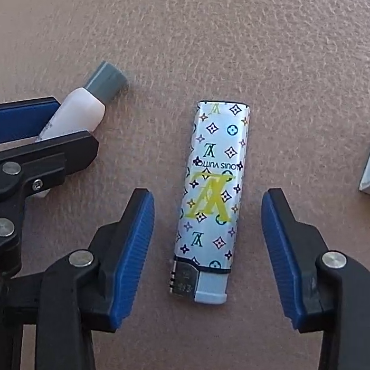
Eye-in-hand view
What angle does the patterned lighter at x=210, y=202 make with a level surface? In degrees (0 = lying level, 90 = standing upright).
1°

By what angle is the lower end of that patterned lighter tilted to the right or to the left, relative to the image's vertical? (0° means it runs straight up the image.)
7° left

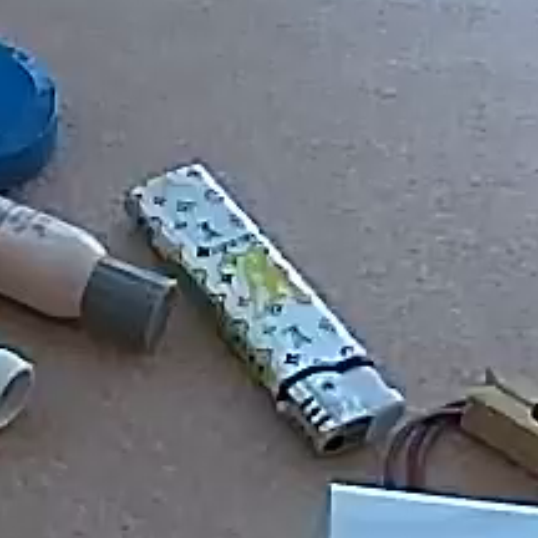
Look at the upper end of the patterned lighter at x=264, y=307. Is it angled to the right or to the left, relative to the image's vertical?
left

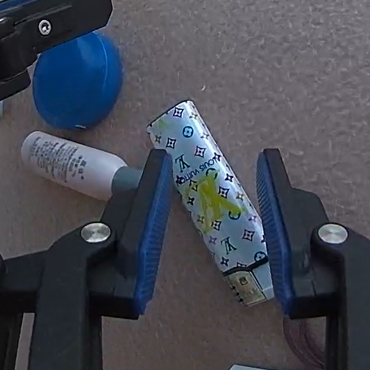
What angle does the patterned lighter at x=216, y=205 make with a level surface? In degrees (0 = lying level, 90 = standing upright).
0°

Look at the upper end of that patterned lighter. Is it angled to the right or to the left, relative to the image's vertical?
left

